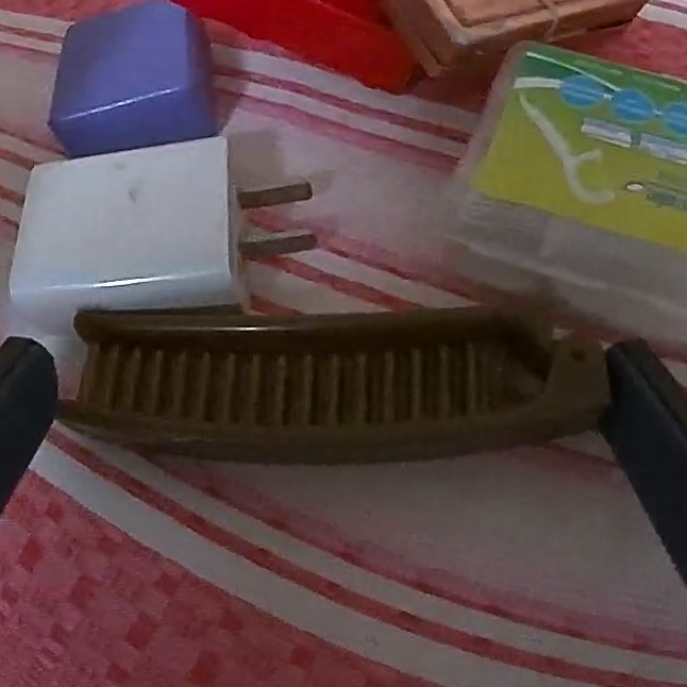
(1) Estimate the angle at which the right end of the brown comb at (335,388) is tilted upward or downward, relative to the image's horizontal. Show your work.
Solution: Ends: right (607,372); left (62,377)
Result: 1° up
